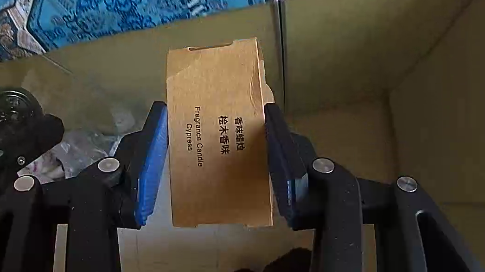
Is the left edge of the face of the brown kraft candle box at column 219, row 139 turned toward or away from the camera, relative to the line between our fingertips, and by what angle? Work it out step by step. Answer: Normal (right, down, forward): [-0.07, -0.03, -1.00]
Line between the fingertips: [0.99, -0.02, 0.11]
Result: 10 deg away from the camera
